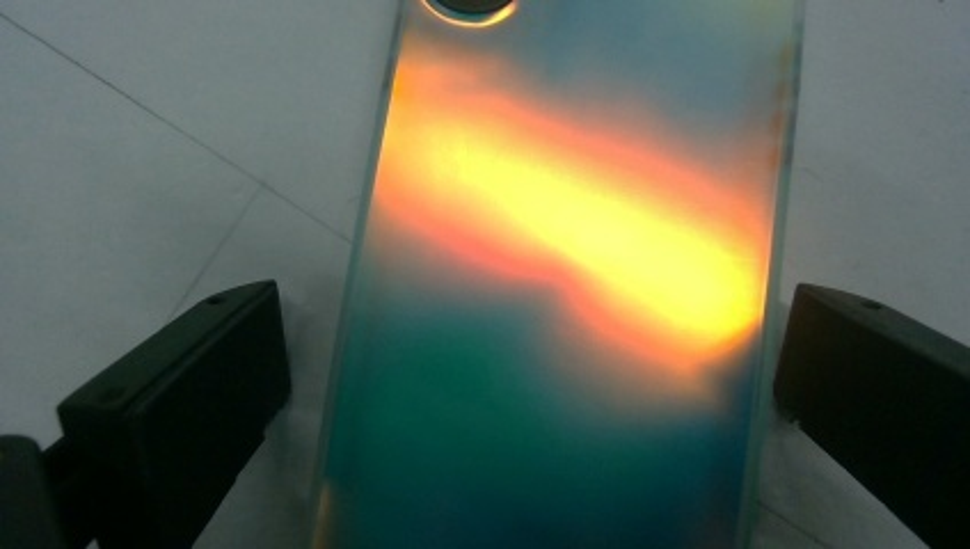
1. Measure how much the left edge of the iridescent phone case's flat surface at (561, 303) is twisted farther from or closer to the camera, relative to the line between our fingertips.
1 degree farther
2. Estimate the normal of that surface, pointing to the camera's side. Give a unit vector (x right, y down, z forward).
x=-0.01, y=-0.09, z=-1.00
